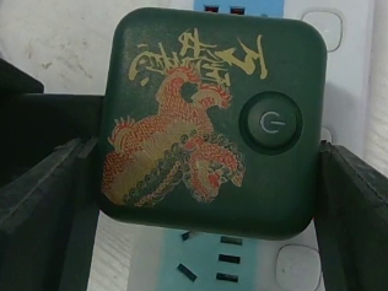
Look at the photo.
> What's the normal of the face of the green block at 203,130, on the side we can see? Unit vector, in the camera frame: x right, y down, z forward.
x=-0.12, y=-0.05, z=-0.99
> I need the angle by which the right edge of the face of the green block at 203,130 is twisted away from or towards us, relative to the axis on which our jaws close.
5 deg towards us
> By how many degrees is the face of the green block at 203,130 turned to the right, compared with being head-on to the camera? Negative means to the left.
-6
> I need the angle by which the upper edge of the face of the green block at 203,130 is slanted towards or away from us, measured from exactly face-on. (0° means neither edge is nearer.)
5 deg away from us
